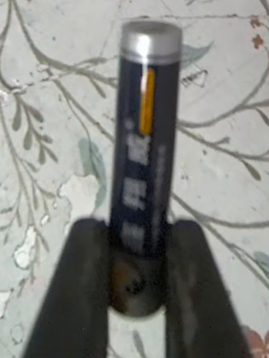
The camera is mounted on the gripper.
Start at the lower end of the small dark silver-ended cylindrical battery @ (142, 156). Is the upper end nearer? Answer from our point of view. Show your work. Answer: Ends: upper (151, 20); lower (132, 316)
Axis, lower to upper (right, down, forward): (0.06, -0.86, -0.50)
Result: Yep.
